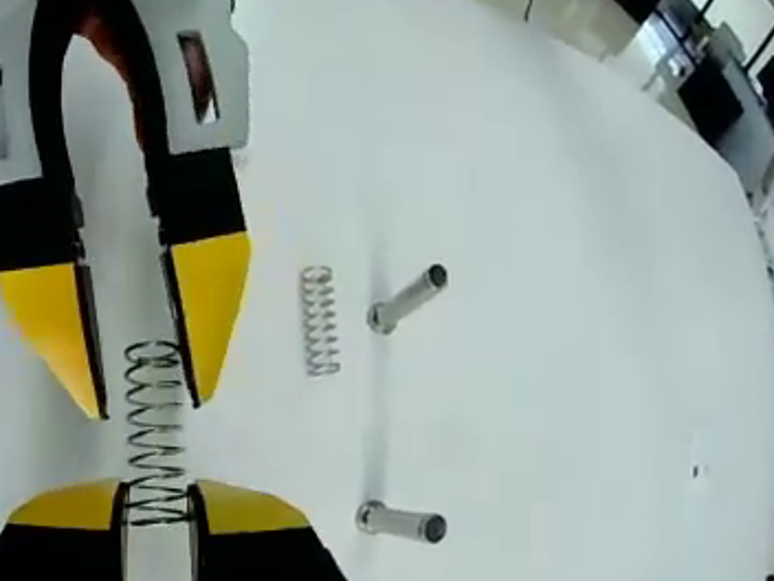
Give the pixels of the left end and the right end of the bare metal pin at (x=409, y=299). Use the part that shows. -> (x=372, y=327) and (x=446, y=270)
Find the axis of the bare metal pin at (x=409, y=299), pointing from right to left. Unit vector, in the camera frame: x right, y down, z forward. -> x=-0.44, y=0.36, z=0.83
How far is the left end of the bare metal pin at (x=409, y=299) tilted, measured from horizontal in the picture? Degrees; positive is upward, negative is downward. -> -37
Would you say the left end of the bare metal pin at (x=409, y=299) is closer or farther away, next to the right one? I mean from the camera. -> farther away
